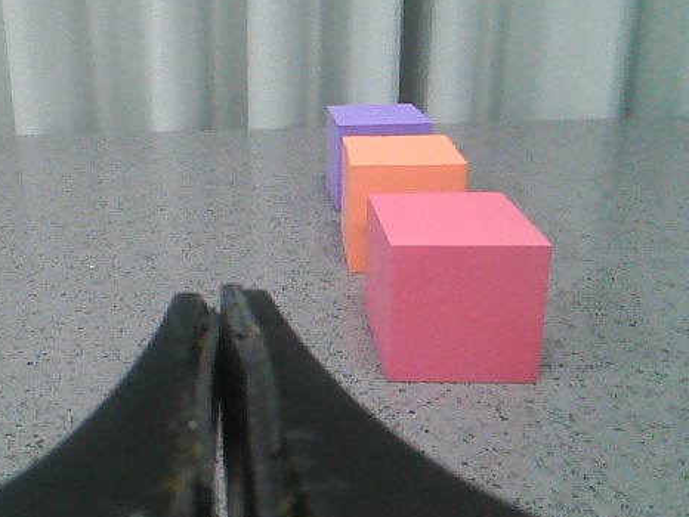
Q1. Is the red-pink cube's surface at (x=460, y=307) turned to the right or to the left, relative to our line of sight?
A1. To the right

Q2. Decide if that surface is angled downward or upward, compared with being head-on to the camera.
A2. Downward

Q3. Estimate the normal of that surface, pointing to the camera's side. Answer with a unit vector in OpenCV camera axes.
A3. (0.11, 0.41, -0.90)

